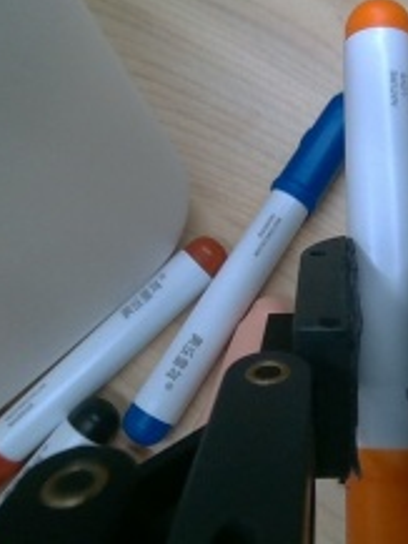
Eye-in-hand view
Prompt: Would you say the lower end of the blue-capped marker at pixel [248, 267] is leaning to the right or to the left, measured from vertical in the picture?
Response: to the left

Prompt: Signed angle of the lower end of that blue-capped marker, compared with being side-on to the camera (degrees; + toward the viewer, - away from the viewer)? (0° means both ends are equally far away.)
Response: 7

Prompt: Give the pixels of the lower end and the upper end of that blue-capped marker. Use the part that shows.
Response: [134, 441] and [353, 106]

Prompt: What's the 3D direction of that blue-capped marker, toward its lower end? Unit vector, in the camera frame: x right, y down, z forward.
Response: x=-0.54, y=0.84, z=-0.06

